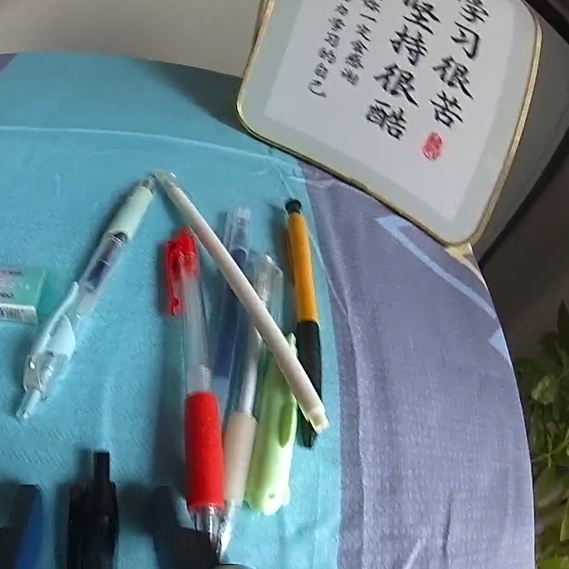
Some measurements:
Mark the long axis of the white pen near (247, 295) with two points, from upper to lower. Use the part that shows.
(156, 171) and (324, 429)
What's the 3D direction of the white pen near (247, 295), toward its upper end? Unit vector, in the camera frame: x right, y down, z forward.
(-0.50, -0.68, 0.54)
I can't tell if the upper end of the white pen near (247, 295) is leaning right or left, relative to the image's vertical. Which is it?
Left.
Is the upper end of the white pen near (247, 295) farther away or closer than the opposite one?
Farther away.
